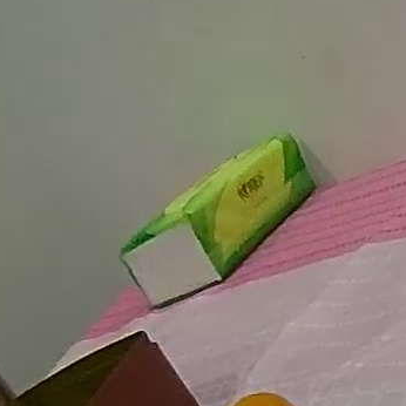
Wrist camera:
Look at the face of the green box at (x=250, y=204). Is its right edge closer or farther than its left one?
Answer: Farther
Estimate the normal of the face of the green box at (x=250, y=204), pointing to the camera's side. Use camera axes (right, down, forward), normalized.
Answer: [0.59, -0.29, -0.75]
